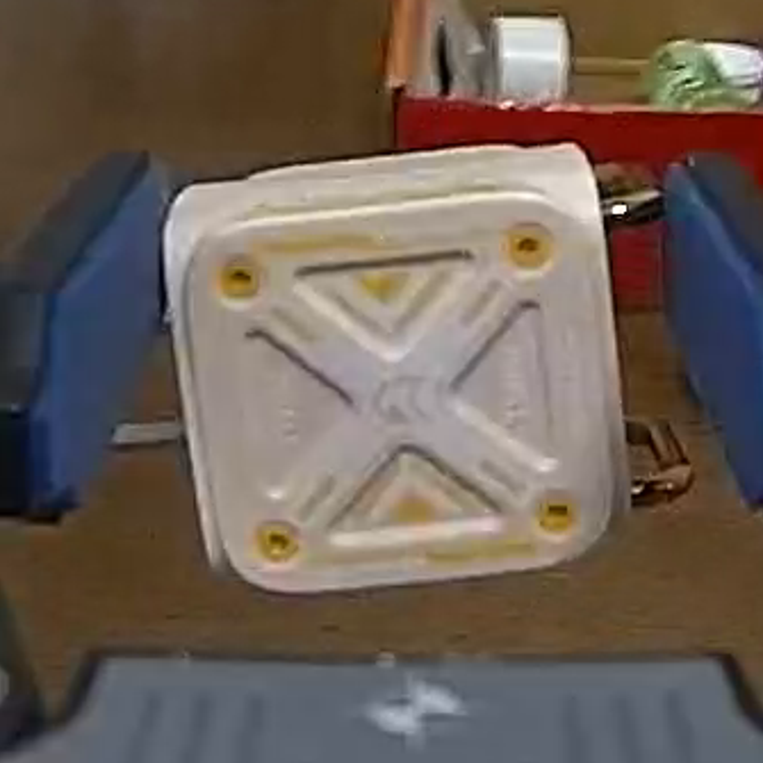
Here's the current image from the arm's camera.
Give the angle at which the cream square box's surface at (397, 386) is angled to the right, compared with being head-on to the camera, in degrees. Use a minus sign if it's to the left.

1

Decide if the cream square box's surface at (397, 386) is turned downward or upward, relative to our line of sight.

downward

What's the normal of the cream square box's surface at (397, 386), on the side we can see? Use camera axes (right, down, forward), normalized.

[0.01, 0.18, -0.98]

